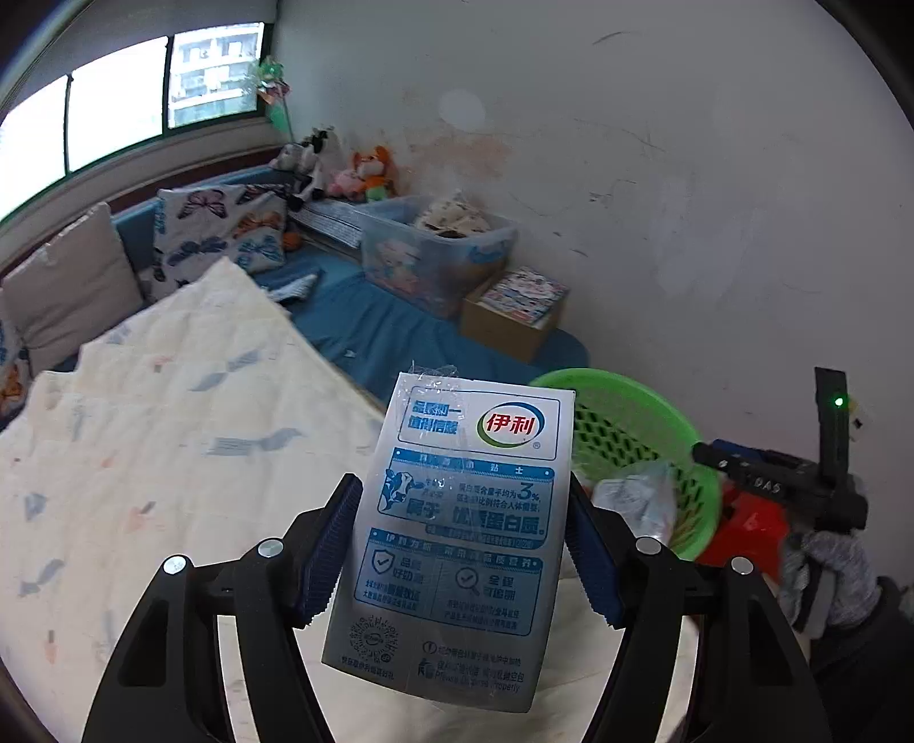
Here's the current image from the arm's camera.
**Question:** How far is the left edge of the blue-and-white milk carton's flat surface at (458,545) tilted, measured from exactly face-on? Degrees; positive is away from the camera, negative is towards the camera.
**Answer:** 7

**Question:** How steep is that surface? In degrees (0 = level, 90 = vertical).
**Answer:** 19 degrees

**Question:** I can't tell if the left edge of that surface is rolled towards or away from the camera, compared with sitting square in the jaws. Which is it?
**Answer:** away from the camera

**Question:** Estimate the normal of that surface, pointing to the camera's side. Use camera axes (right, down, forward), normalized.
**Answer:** x=-0.12, y=-0.58, z=-0.81

